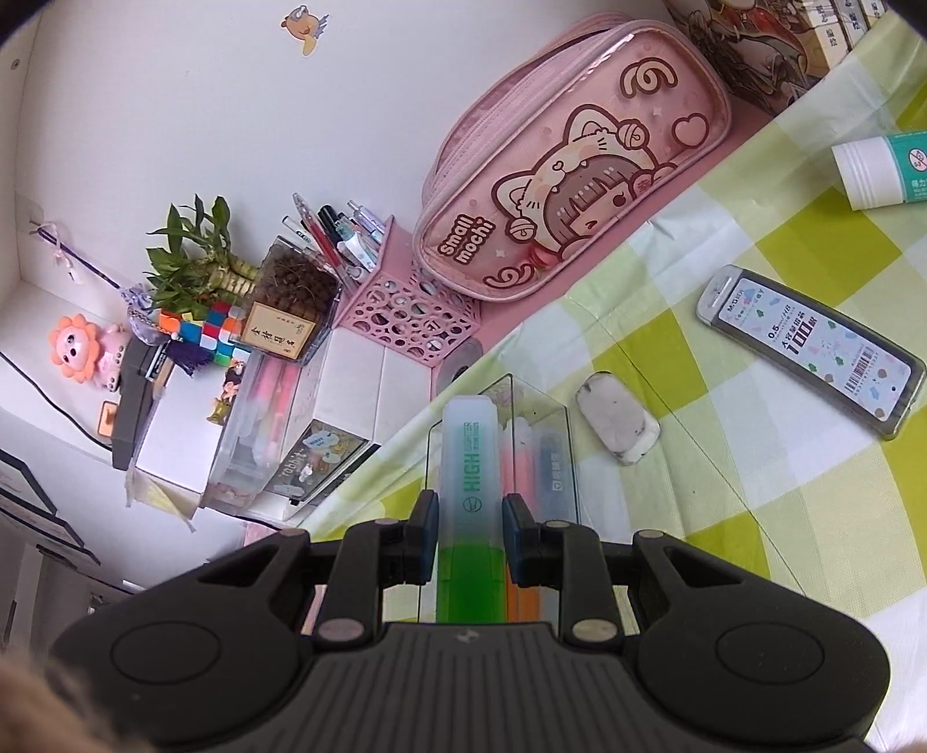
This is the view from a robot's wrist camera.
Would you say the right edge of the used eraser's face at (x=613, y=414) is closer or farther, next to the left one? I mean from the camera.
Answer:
closer
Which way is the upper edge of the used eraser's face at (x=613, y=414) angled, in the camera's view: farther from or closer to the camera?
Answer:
farther
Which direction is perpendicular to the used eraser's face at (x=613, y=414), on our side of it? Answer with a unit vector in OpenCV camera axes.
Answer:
(-0.81, -0.34, -0.47)
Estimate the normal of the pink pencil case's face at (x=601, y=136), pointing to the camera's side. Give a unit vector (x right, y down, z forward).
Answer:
(0.01, 0.70, -0.72)
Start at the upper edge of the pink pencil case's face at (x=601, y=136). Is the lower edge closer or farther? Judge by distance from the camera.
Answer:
farther
